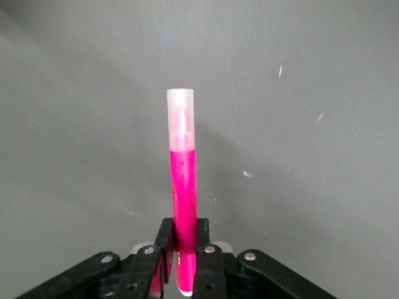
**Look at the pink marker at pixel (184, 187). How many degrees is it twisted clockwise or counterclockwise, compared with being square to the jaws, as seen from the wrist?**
0 deg

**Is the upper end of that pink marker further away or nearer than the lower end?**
nearer

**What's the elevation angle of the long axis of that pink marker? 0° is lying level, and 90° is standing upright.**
2 deg

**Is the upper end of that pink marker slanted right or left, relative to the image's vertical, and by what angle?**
left by 2 deg

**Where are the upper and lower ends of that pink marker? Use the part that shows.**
(181, 88) and (187, 296)

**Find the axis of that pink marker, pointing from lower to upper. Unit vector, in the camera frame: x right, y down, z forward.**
[-0.02, -0.99, -0.14]

